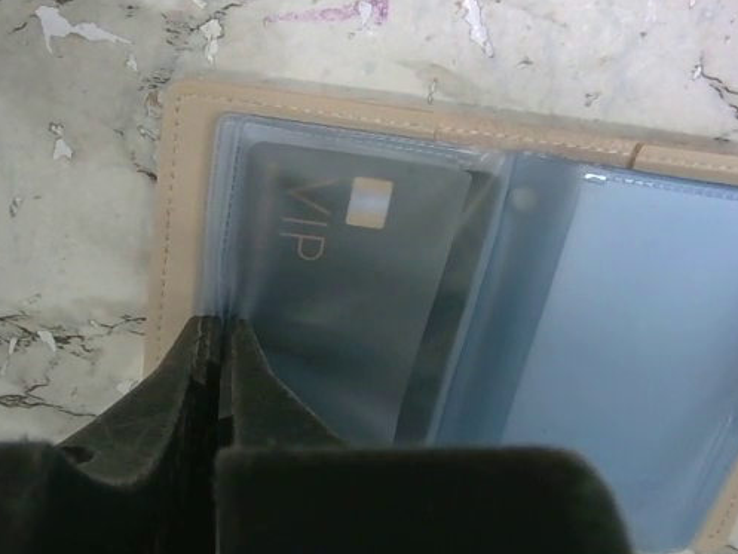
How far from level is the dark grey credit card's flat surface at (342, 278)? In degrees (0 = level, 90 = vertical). 1 degree
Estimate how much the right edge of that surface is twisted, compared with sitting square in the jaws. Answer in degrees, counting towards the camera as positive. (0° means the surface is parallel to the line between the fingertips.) 2
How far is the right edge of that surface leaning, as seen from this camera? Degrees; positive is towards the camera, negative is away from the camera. -6
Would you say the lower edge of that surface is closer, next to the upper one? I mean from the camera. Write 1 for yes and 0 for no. 0
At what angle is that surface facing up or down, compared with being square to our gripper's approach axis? 33 degrees up
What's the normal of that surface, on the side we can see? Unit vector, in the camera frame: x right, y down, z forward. [0.13, 0.34, -0.93]
